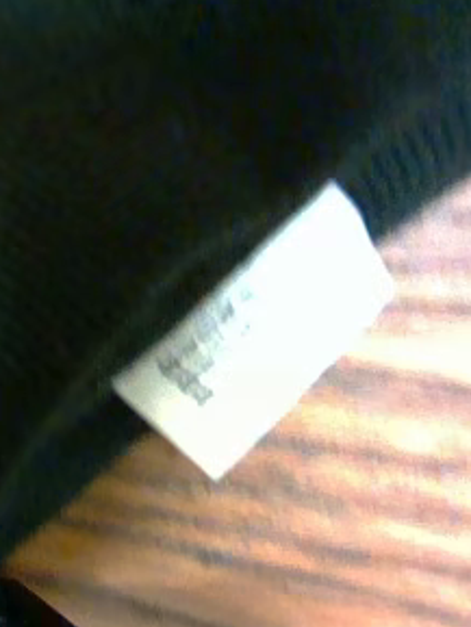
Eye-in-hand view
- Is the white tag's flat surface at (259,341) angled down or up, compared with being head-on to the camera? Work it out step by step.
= Normal (right, down, forward): [0.36, 0.24, -0.90]
Result: down
